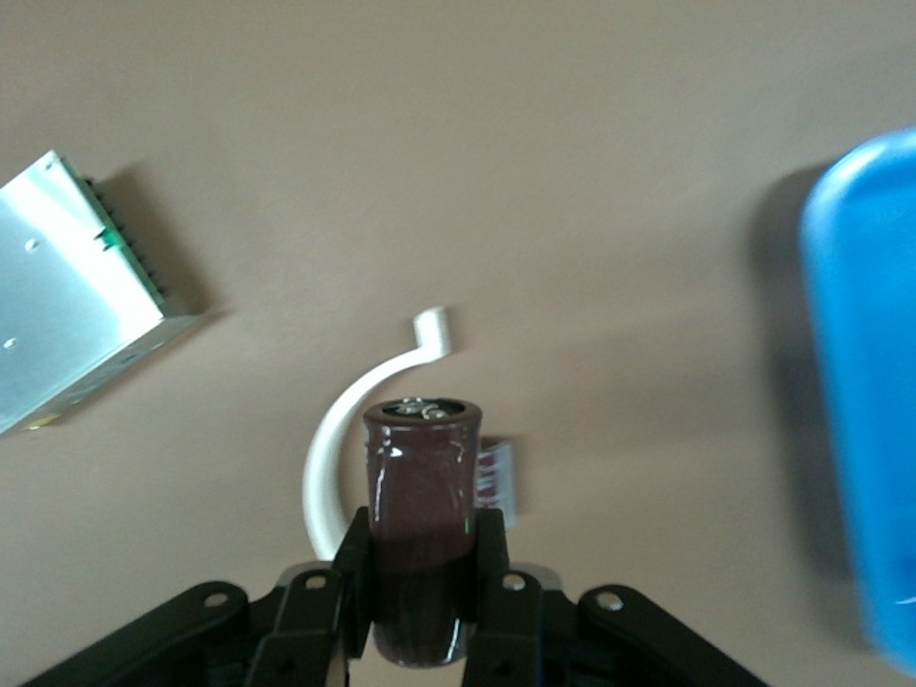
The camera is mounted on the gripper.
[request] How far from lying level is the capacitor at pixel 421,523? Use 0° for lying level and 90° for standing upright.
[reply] 3 degrees.
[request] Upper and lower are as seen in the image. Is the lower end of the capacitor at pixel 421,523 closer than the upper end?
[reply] No.
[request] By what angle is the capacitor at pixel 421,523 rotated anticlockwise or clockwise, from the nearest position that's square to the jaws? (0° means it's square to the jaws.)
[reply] Clockwise by 2 degrees.
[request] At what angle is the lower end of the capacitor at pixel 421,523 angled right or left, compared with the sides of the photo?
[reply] 0 degrees.
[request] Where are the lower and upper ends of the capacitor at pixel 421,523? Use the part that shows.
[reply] 421,666 and 421,397
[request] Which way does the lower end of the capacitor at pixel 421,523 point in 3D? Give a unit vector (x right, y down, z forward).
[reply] (-0.01, 1.00, 0.08)
